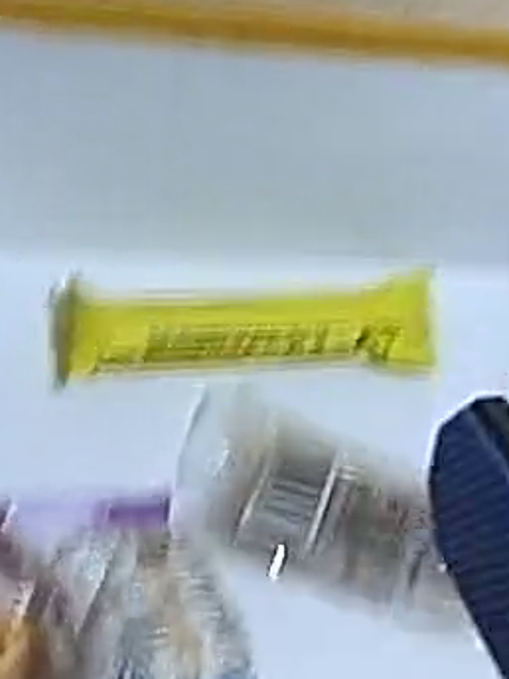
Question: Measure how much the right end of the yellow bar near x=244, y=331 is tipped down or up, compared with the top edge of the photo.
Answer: up by 2°

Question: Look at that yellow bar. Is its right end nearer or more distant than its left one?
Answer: more distant

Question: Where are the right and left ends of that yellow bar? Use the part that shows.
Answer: x=436, y=321 and x=52, y=337

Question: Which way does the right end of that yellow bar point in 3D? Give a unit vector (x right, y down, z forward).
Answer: x=0.94, y=-0.03, z=0.35

